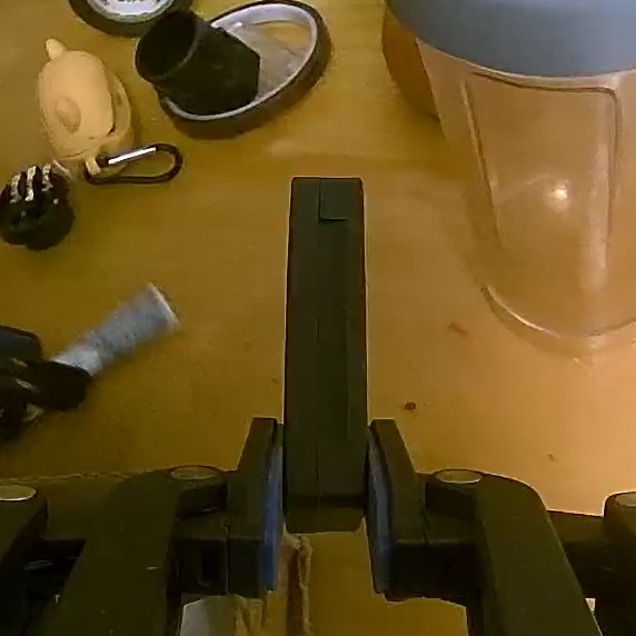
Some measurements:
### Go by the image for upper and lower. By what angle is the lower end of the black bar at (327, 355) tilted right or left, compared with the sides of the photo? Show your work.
Ends: lower (324, 533); upper (330, 177)
Result: Left by 1 degree.

